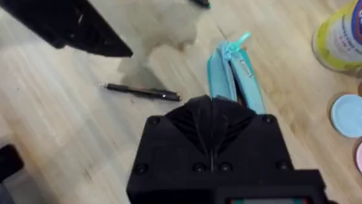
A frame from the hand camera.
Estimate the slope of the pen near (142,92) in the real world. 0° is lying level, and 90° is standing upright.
0 degrees
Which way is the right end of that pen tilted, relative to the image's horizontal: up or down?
down
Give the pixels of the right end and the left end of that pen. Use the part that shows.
(181,97) and (100,85)
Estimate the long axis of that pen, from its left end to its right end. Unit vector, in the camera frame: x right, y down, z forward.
x=0.99, y=0.15, z=-0.05
